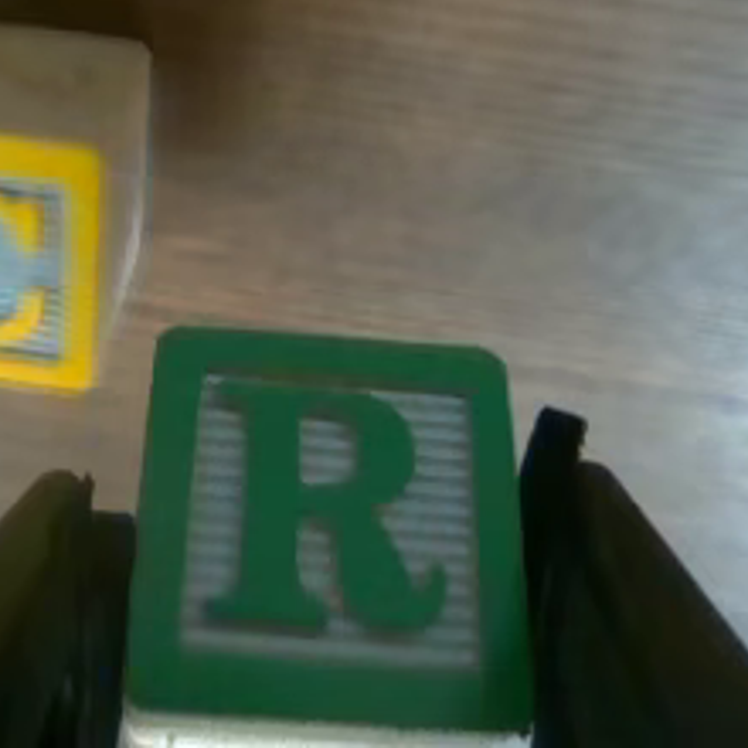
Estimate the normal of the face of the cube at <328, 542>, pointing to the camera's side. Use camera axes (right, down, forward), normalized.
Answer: (0.10, -0.45, -0.88)
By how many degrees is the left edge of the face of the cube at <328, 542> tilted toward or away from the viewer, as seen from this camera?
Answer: 4 deg toward.
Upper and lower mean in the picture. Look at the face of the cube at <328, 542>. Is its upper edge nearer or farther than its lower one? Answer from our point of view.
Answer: Farther.
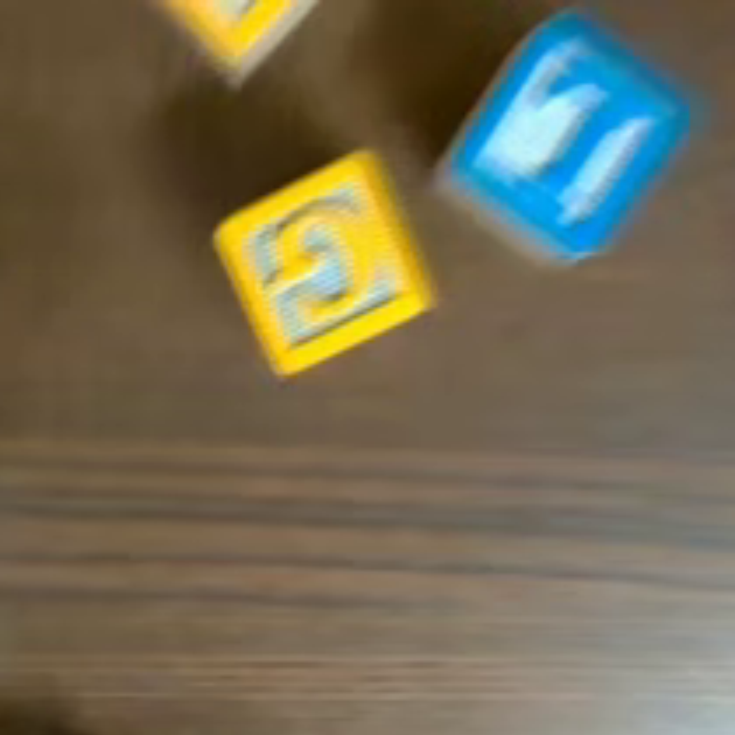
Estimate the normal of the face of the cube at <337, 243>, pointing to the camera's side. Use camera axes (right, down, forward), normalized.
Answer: (0.03, 0.13, -0.99)
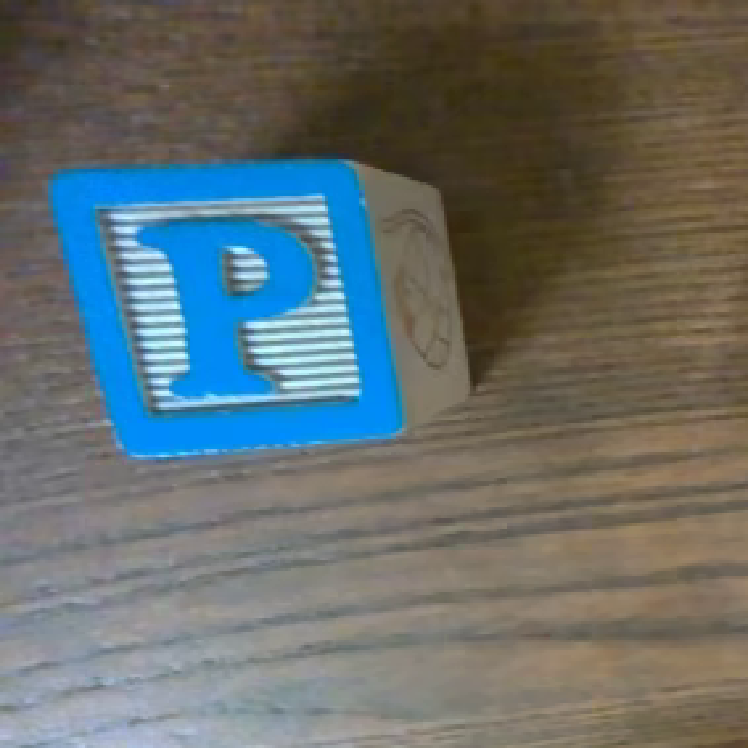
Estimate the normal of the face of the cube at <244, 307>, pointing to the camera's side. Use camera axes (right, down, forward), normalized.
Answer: (-0.33, 0.13, -0.94)
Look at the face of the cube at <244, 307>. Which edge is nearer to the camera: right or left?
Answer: Right.
